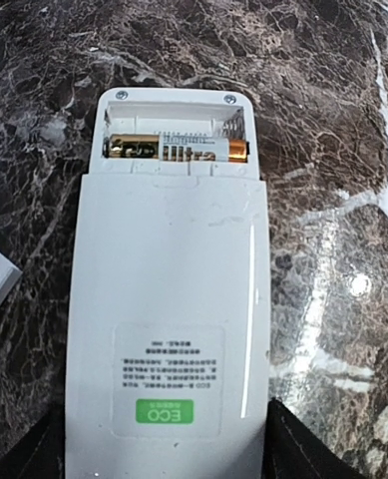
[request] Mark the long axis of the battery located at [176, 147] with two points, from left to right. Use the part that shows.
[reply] [104, 146] and [248, 152]
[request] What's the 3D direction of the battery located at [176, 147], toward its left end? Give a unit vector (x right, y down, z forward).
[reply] [-1.00, -0.07, 0.02]
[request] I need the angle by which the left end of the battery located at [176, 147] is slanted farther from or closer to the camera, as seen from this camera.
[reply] 5 deg farther.
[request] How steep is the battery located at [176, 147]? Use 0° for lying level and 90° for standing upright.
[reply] 5 deg.
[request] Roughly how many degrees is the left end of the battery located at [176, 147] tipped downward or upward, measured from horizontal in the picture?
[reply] 3 deg up.
